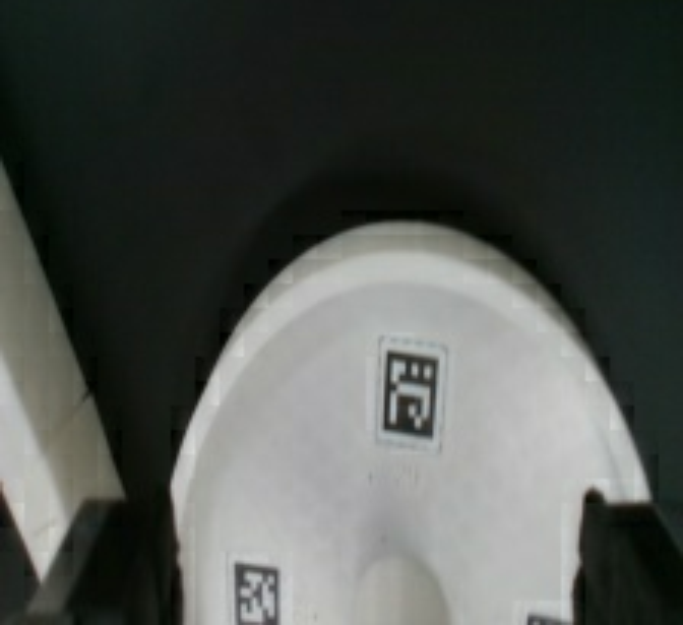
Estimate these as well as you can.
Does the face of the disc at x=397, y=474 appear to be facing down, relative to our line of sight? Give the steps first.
Normal (right, down, forward): [-0.11, 0.40, -0.91]
Result: yes
